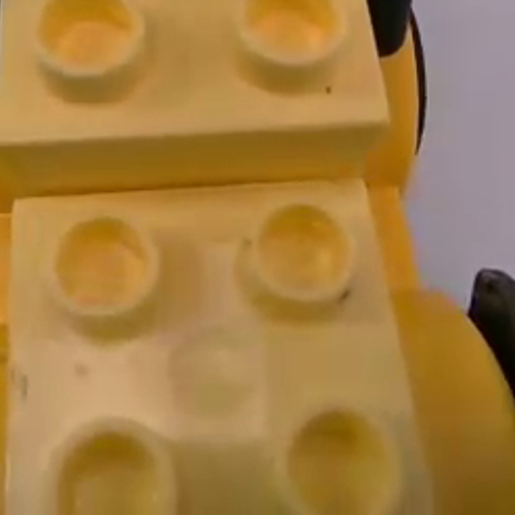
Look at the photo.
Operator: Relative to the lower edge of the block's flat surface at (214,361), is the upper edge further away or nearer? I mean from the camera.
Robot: Further away
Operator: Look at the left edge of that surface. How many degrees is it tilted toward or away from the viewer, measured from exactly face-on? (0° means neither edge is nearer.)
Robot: 1 degree toward
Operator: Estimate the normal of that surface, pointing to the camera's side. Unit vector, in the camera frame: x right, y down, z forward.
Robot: x=0.06, y=-0.28, z=-0.96
